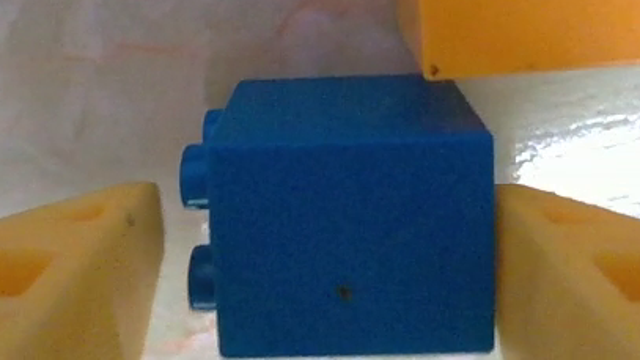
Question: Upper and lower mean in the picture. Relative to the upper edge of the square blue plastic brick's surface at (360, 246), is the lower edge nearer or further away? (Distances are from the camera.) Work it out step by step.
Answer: Normal (right, down, forward): (0.02, 0.37, -0.93)
Result: Further away.

